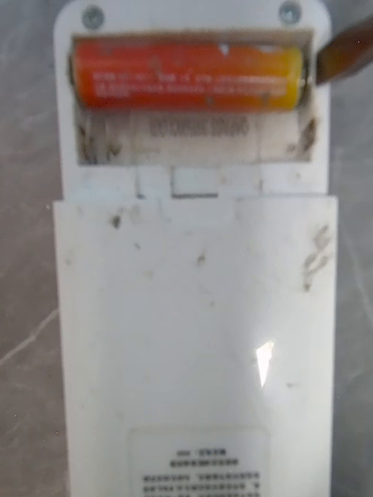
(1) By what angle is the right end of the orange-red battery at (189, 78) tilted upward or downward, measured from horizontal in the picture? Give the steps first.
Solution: Ends: right (305, 81); left (71, 75)
Result: down by 1°
